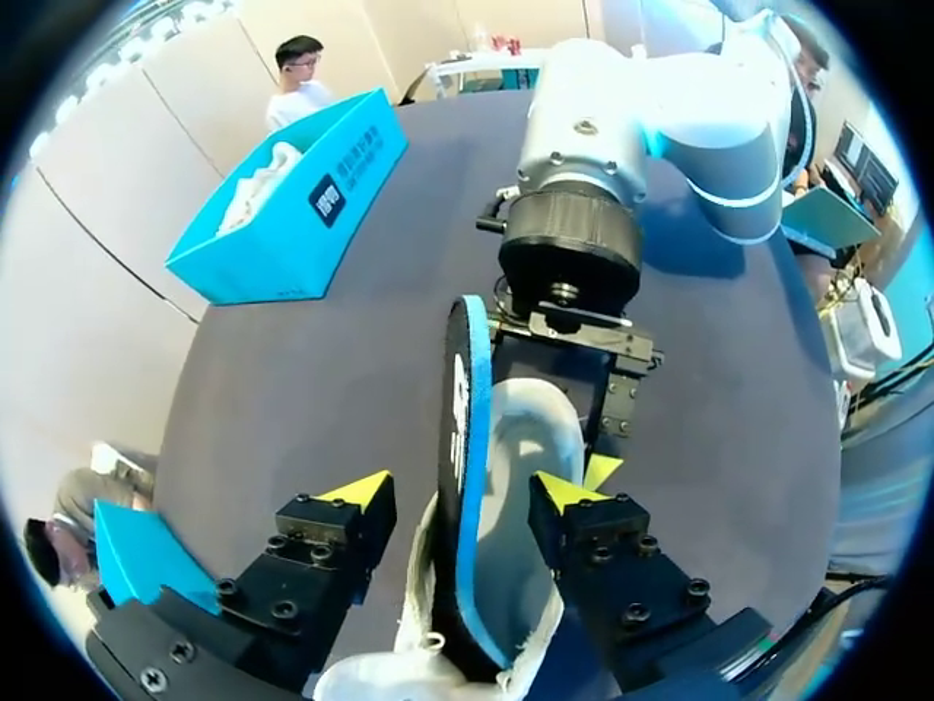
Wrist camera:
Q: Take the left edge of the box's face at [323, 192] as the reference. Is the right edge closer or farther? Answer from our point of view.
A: farther
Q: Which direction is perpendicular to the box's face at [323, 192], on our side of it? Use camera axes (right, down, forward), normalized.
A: [0.96, 0.08, -0.28]
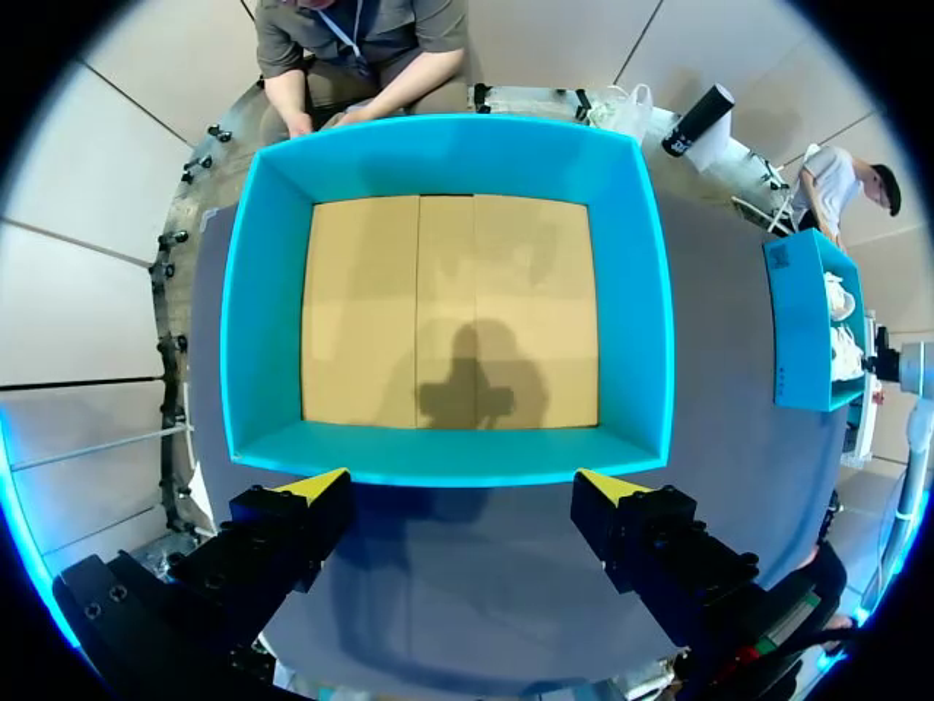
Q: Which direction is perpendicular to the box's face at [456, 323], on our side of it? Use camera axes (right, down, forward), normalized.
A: [0.02, -0.02, -1.00]
